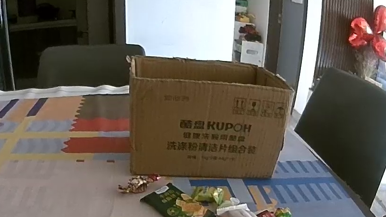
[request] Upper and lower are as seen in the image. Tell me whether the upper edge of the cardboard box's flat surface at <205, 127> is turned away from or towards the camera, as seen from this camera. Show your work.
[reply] Normal (right, down, forward): x=0.14, y=0.38, z=-0.92
Result: Towards
